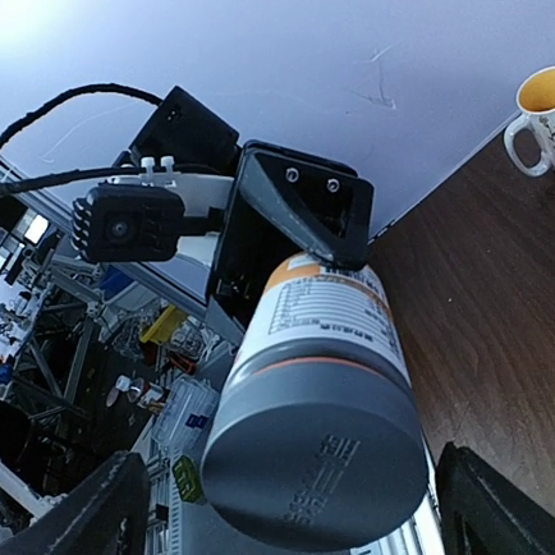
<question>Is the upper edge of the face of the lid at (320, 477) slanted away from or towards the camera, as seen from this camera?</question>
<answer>Towards.</answer>
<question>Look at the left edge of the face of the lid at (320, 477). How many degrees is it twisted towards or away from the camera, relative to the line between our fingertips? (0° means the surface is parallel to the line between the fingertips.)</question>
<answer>Away by 3°.</answer>
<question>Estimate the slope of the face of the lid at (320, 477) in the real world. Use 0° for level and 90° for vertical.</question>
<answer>67°.</answer>
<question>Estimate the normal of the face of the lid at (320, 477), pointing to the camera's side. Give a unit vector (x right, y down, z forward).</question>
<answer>x=-0.08, y=0.29, z=-0.95</answer>
